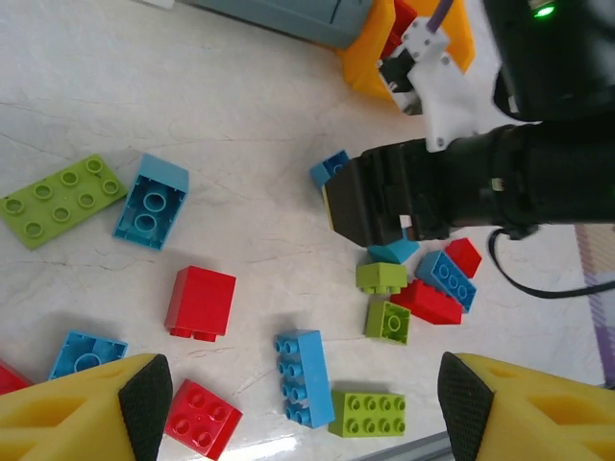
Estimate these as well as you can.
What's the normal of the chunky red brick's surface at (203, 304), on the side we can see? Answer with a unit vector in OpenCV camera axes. (0.53, -0.19, -0.83)
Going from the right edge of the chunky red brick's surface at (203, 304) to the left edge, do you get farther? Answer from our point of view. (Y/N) N
